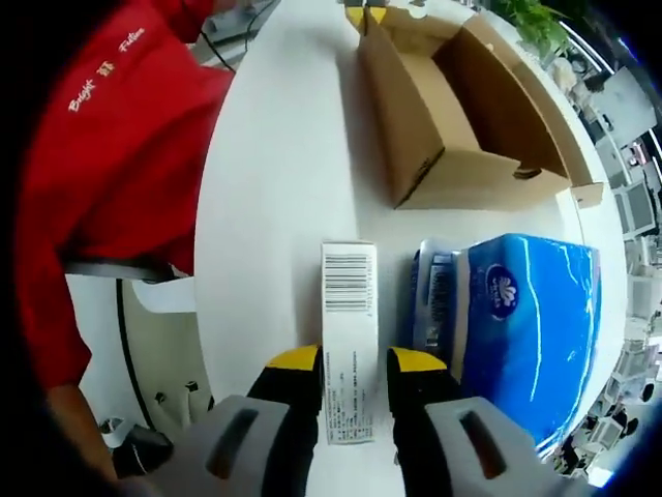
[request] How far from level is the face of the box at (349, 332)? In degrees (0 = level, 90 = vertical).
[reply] 3°
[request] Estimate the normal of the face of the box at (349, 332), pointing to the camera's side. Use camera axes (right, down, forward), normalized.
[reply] x=-0.03, y=-0.16, z=-0.99
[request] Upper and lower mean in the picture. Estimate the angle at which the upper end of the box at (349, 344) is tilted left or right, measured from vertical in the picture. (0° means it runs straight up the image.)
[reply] 0°
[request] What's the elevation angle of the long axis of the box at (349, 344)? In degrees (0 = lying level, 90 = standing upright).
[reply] 1°
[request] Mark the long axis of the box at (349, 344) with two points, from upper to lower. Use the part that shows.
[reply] (349, 242) and (349, 443)
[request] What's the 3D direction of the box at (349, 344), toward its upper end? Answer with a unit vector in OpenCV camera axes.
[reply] x=0.01, y=-0.99, z=0.16
